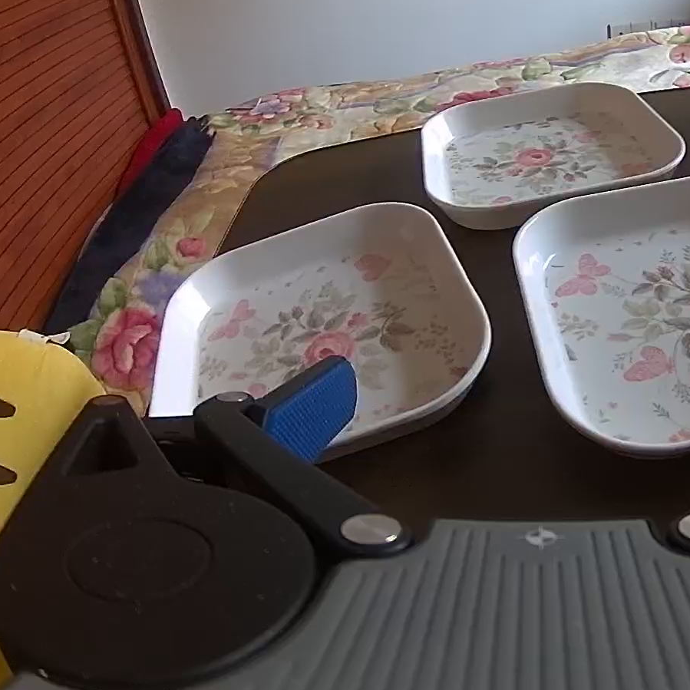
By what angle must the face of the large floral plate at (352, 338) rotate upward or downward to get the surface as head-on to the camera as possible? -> turn it 47° down
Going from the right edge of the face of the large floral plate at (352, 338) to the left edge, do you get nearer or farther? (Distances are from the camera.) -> farther
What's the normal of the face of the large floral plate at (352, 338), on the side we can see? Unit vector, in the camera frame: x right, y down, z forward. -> (-0.32, -0.69, -0.65)
